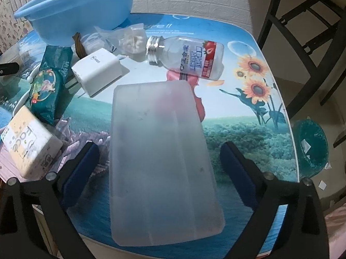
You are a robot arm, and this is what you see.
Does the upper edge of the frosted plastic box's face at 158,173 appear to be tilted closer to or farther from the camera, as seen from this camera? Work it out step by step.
Normal (right, down, forward): (0.06, -0.47, -0.88)
Result: Farther.
